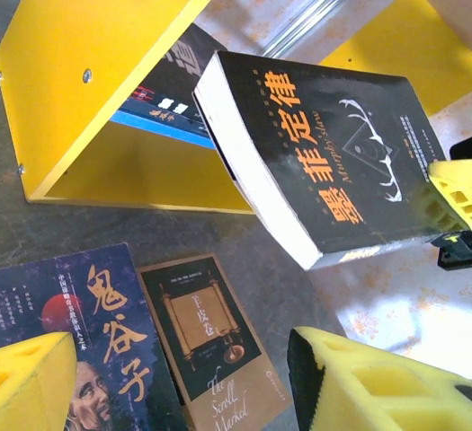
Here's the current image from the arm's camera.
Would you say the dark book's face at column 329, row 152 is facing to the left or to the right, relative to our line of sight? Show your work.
Normal (right, down, forward): [0.56, -0.39, -0.74]
Result: right
